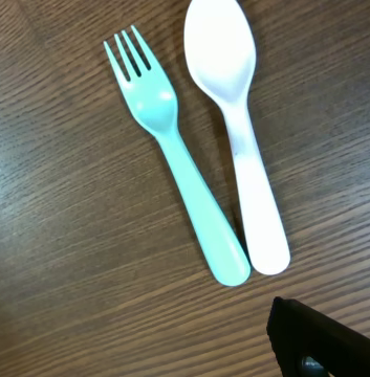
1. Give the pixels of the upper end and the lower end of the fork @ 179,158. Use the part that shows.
121,31 and 237,285
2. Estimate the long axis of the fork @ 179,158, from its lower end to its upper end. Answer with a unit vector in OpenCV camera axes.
[-0.40, -0.87, -0.28]
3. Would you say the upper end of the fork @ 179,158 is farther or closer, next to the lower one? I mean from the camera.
closer
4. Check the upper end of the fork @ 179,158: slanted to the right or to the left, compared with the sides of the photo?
left
